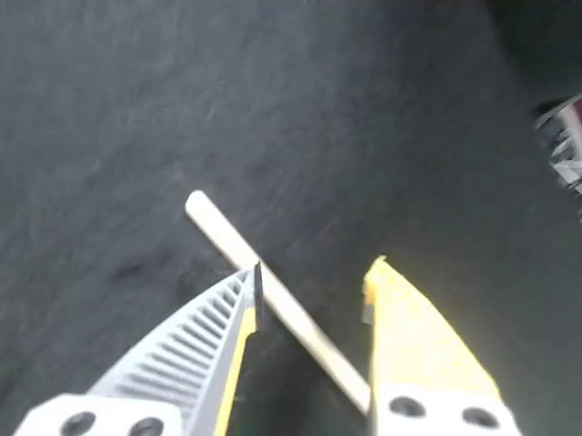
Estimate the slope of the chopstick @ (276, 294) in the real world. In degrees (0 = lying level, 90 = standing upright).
0 degrees
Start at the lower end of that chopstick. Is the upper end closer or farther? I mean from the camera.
Closer
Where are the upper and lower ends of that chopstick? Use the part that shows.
(190, 194) and (371, 406)
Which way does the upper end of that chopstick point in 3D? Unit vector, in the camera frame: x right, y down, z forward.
x=-0.60, y=-0.75, z=-0.27
